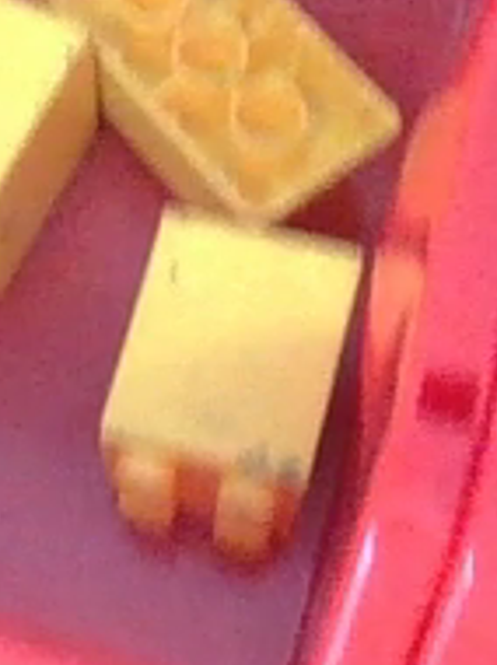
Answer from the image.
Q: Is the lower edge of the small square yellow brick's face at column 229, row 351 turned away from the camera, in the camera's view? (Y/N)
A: N
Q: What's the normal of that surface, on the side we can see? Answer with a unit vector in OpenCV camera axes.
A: x=0.04, y=-0.36, z=-0.93
